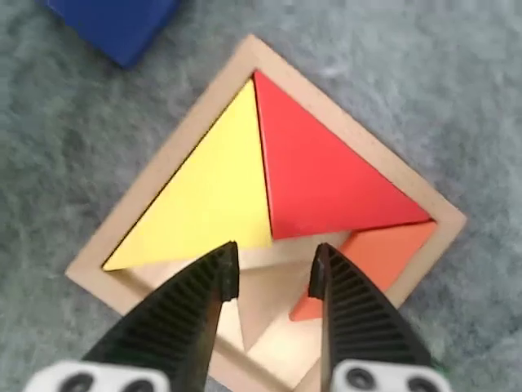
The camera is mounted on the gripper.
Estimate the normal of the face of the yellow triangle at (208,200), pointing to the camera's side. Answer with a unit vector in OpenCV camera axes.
x=0.08, y=0.10, z=-0.99
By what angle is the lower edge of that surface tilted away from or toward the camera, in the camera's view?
Away by 6°.
